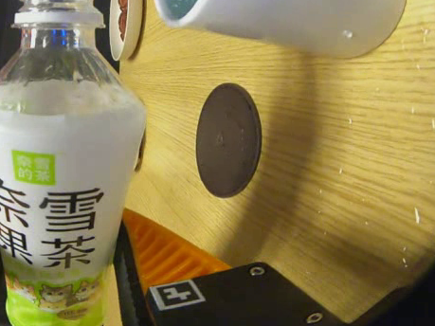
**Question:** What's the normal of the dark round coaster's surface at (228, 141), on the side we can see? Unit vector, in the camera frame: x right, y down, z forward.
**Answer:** [-0.83, 0.11, -0.55]

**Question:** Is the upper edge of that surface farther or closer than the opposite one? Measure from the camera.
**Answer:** Closer

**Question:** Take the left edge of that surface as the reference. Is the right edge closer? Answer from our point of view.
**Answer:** Yes

